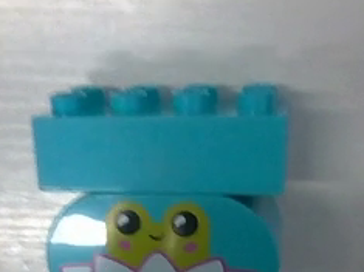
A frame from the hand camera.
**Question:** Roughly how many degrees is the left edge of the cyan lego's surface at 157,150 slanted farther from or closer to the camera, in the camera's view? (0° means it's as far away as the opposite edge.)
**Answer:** 11° farther from the camera

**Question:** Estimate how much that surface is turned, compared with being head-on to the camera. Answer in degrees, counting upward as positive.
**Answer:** -9

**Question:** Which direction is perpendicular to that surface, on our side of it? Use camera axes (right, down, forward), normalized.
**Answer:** x=-0.15, y=0.12, z=-0.98

